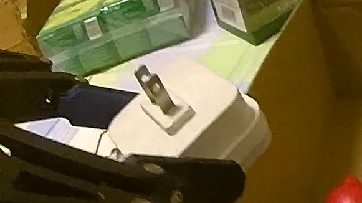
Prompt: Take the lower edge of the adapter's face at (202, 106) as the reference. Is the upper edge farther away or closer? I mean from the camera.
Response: Farther away

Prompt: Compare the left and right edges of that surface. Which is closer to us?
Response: Right

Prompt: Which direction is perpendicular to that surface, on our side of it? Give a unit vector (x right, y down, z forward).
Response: (-0.47, -0.66, -0.59)

